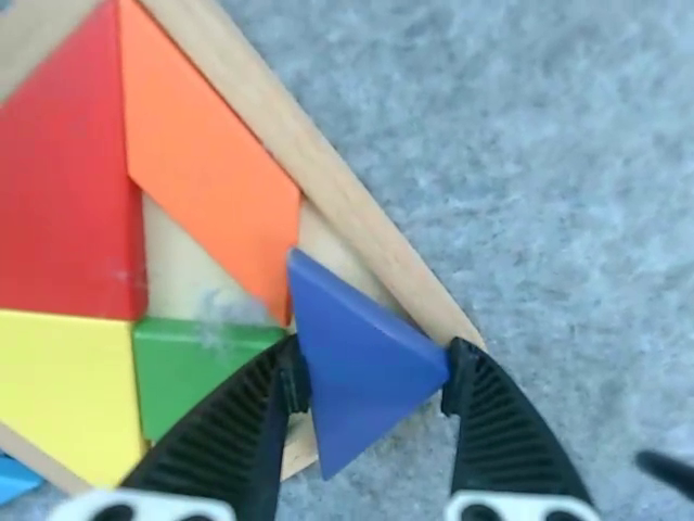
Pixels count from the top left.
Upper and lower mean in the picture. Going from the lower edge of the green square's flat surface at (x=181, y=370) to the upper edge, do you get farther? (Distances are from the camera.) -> No.
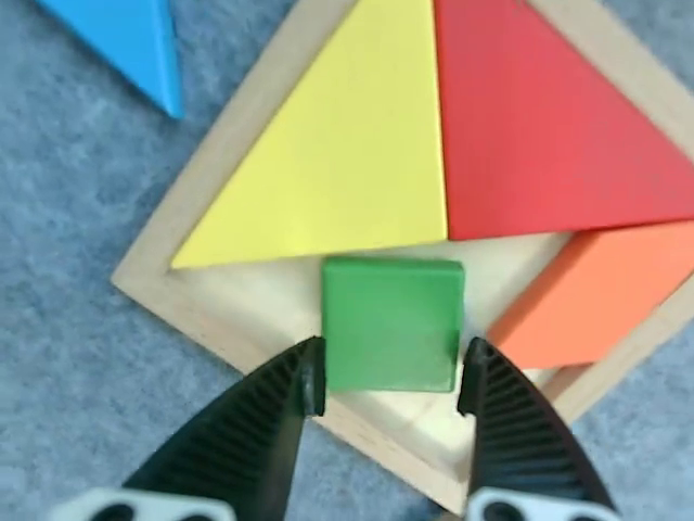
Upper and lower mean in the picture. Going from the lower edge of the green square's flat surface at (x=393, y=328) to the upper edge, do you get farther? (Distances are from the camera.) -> No.
